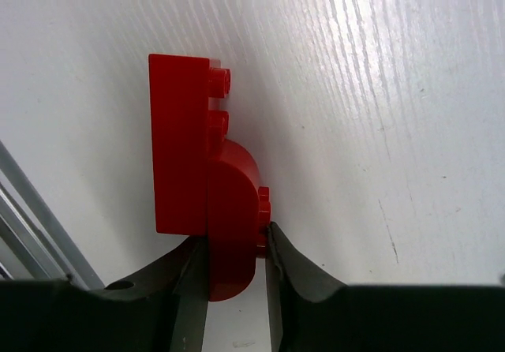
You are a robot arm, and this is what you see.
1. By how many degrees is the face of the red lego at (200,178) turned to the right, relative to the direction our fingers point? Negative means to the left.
2
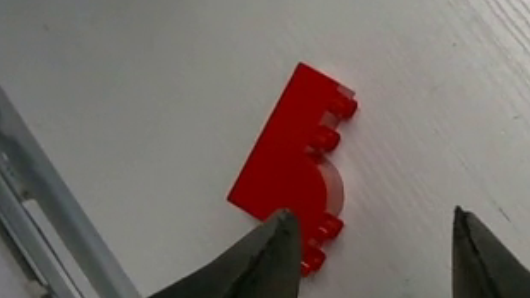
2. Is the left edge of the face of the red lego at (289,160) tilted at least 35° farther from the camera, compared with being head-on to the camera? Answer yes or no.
no
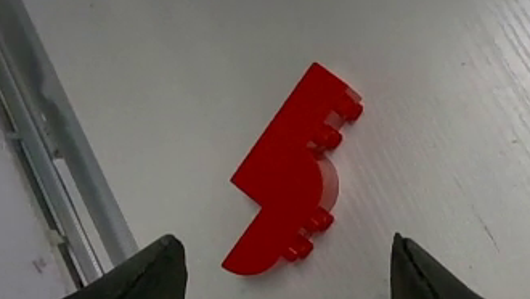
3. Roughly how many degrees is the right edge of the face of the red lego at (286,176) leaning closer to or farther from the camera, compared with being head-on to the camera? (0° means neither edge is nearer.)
closer to the camera by 15°
